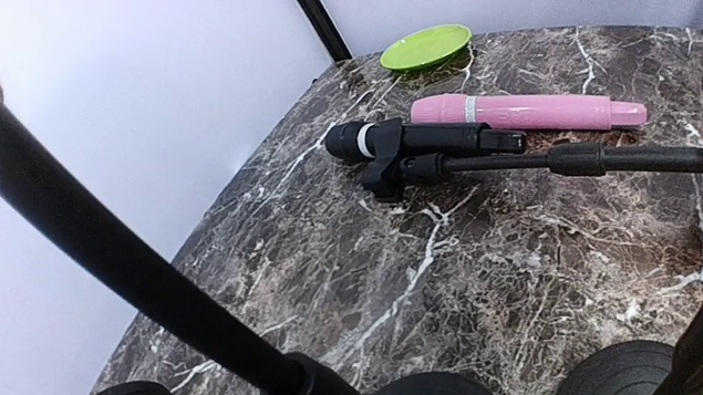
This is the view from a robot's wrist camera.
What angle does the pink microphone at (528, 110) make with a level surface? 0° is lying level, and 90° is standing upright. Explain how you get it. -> Ends: right (646, 119); left (410, 112)
Axis, left to right (right, down, forward): [0.86, 0.03, -0.52]
Up: [-0.45, -0.68, -0.58]
Result: 6°.
